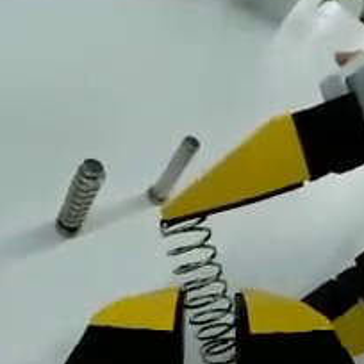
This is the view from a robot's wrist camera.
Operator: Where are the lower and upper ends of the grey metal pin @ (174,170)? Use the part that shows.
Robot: (153,203) and (194,137)
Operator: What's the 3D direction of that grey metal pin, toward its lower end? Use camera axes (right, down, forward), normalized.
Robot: (-0.42, 0.63, 0.65)
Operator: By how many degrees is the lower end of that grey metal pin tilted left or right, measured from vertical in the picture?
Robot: Left by 32 degrees
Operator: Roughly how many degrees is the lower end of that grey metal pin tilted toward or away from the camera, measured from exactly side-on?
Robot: Away from the camera by 41 degrees
